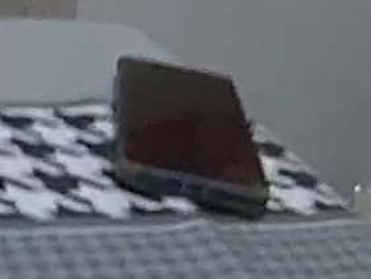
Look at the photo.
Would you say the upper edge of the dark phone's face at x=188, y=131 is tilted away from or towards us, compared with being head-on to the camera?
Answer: away from us
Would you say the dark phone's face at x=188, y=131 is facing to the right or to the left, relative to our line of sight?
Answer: to the right
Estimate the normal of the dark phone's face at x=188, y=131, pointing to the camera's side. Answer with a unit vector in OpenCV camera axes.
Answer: [0.20, -0.90, -0.39]
